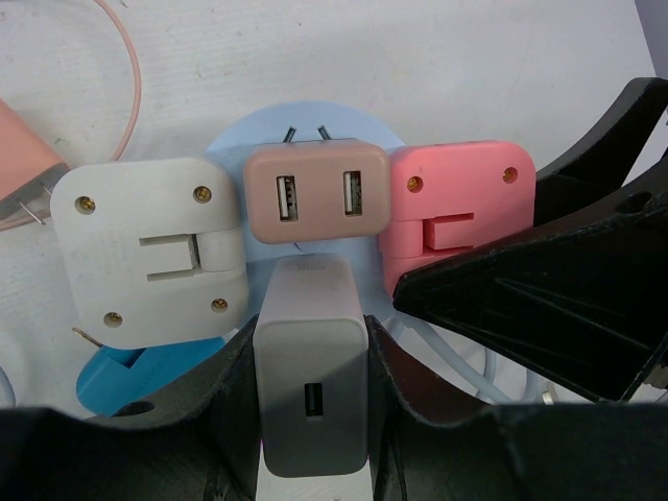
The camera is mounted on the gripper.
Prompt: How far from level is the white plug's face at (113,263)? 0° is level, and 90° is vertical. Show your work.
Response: Normal (right, down, forward): x=0.13, y=0.24, z=-0.96
Up: x=0.40, y=-0.09, z=-0.91
Result: 25°

